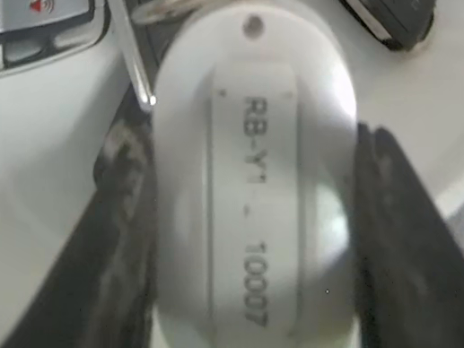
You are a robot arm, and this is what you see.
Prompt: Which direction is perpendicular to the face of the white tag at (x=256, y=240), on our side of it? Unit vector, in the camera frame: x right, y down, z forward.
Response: x=-0.06, y=0.41, z=-0.91

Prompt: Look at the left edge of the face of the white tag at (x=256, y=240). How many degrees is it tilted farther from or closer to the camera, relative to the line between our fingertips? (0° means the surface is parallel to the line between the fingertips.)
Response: Farther by 2 degrees.

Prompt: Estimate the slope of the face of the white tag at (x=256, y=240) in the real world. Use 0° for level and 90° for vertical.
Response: 27 degrees.

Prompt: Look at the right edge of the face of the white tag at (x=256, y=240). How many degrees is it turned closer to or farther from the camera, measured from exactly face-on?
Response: Closer by 2 degrees.

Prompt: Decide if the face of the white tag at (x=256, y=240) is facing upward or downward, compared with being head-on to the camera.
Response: Down.

